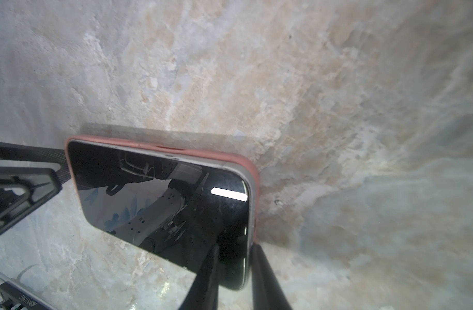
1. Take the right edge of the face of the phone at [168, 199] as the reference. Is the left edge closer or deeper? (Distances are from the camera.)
Deeper
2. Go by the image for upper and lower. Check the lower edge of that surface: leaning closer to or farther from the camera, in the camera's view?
Farther from the camera
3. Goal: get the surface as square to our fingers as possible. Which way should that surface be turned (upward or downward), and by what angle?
Turn it 11° downward
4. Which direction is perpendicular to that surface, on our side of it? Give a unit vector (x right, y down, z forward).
[-0.35, 0.25, -0.90]
